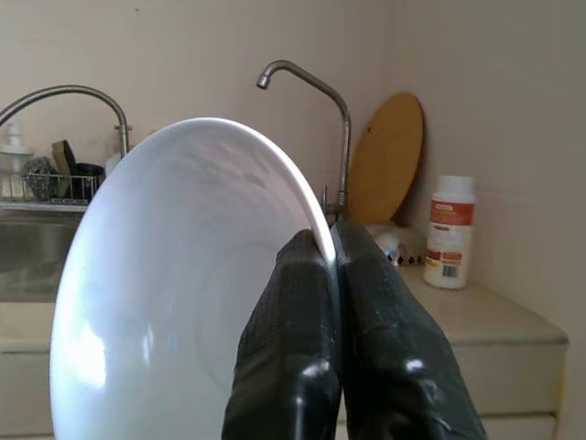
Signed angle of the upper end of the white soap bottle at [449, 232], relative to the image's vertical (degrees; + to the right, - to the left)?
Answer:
6
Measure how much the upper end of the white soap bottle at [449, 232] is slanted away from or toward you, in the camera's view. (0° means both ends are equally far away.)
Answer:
toward by 4 deg
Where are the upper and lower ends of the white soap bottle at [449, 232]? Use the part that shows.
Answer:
[455, 176] and [444, 287]
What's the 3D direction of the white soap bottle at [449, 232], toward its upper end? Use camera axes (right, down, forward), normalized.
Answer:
x=0.08, y=-0.99, z=-0.07
